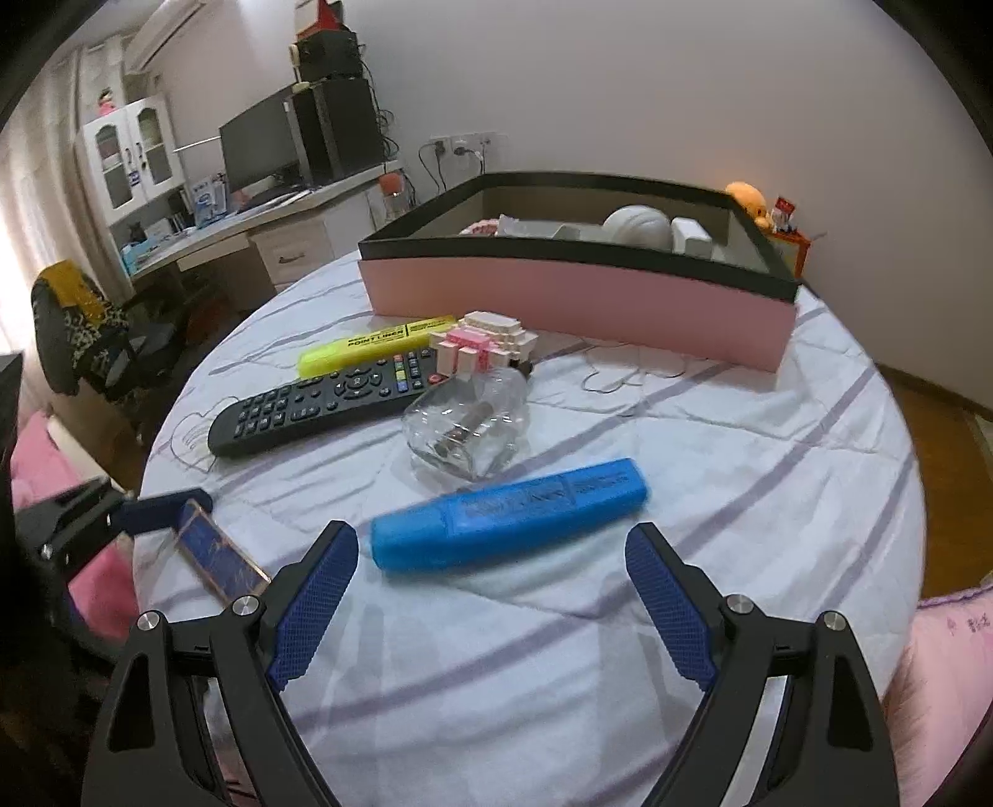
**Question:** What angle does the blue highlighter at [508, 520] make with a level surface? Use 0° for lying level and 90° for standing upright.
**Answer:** 3°

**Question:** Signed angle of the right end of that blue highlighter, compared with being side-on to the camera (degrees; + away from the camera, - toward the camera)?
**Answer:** 7

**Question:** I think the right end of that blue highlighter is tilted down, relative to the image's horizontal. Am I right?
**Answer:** no

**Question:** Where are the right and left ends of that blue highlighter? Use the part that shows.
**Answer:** [645, 479] and [369, 551]

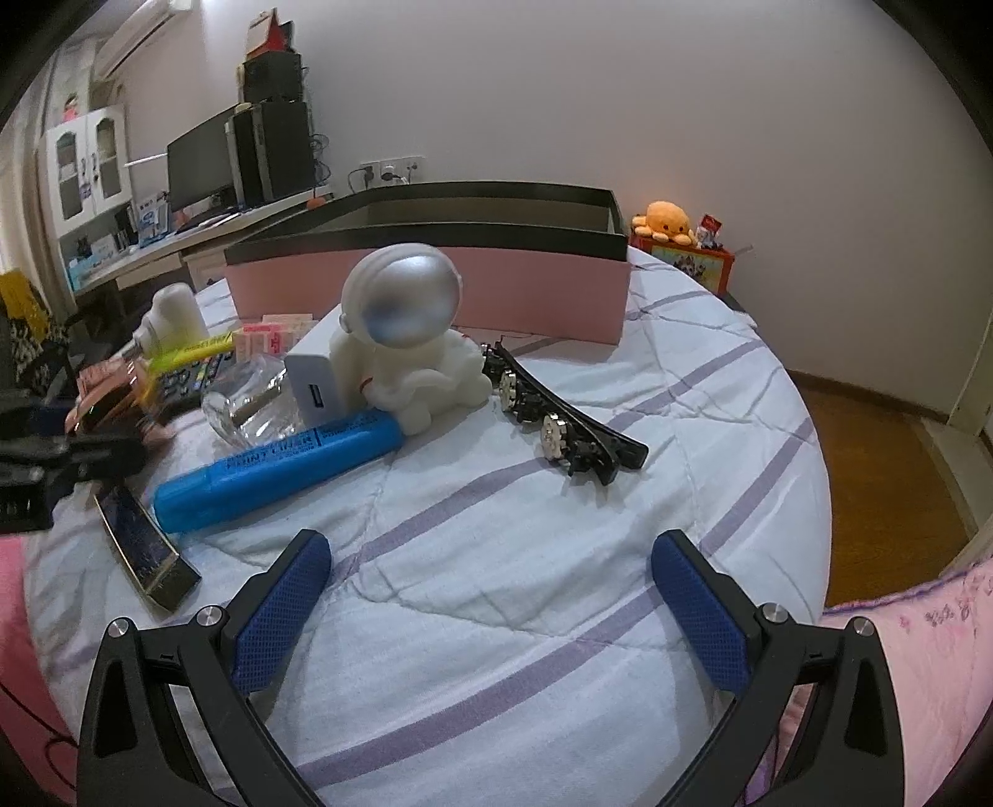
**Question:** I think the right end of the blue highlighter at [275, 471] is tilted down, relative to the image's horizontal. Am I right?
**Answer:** no

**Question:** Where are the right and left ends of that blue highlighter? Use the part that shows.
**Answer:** [399, 424] and [156, 519]

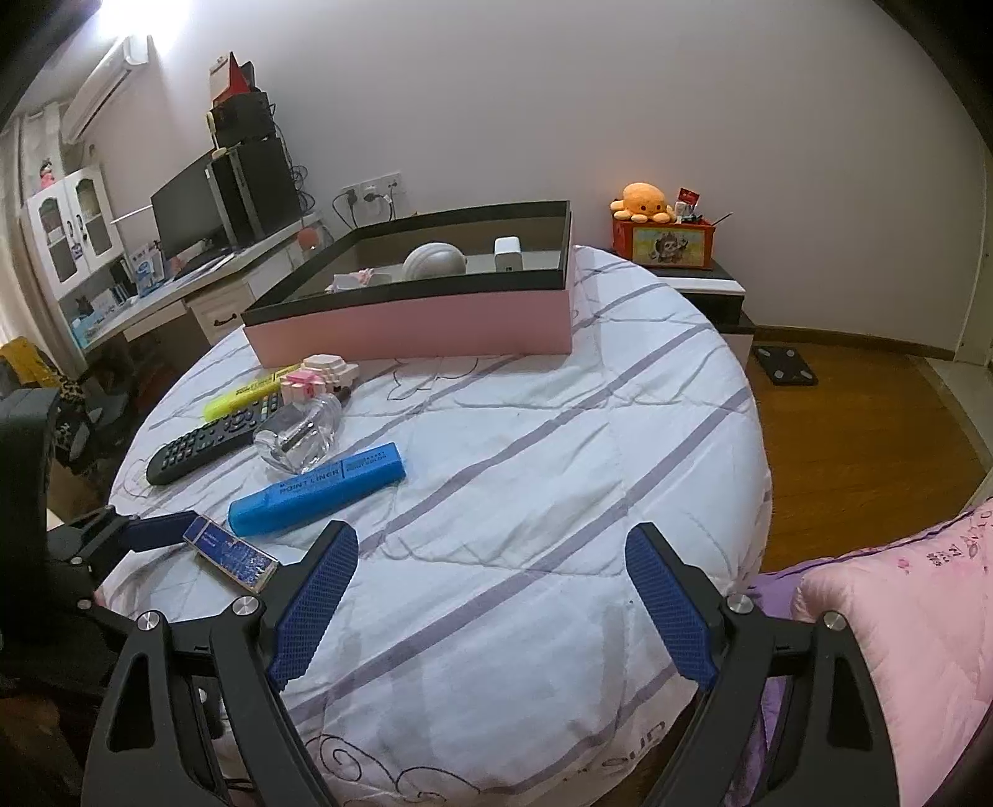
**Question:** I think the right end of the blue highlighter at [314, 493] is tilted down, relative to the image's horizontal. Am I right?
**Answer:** no

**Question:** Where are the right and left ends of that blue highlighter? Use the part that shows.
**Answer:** [400, 458] and [230, 528]

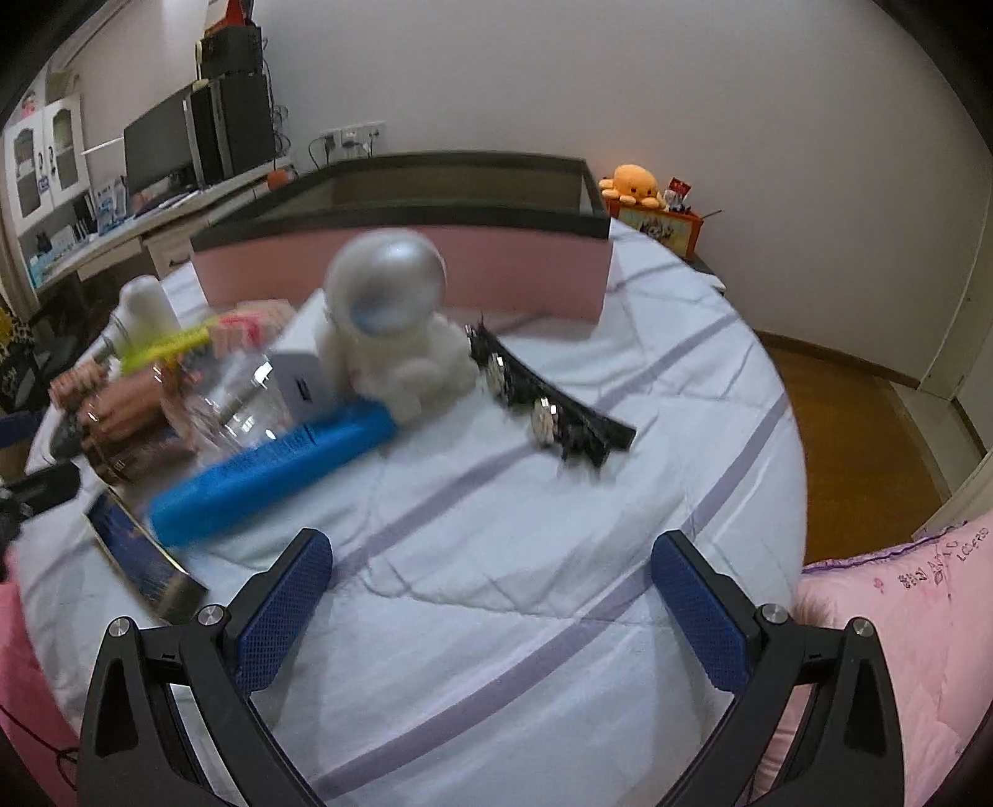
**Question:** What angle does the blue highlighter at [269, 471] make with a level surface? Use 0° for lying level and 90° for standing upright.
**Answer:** 1°

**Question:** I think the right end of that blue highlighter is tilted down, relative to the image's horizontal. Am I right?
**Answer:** no

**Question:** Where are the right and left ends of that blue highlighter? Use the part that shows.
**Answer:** [388, 410] and [156, 536]

